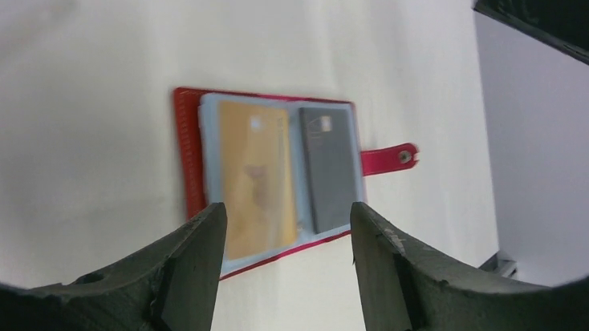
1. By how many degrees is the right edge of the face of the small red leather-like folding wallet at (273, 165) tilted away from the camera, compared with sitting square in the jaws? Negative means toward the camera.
44
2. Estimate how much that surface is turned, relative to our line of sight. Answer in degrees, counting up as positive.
5
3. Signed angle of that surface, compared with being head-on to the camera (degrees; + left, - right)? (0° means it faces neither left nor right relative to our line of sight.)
-41
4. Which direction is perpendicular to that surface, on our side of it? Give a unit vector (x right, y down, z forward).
x=0.71, y=-0.07, z=-0.71
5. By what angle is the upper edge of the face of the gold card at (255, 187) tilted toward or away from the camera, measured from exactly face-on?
1 degree away from the camera.
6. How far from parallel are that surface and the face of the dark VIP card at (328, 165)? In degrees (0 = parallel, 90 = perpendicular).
4 degrees.
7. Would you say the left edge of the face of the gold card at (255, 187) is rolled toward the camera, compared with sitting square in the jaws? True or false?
True.
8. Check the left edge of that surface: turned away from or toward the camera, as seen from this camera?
Toward the camera.
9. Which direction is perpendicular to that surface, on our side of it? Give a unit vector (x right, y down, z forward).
x=0.74, y=-0.06, z=-0.66
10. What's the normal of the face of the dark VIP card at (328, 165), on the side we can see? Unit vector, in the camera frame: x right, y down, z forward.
x=0.70, y=-0.08, z=-0.71
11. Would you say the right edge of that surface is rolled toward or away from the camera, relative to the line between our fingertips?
Away from the camera.
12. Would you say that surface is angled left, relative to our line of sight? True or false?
False.
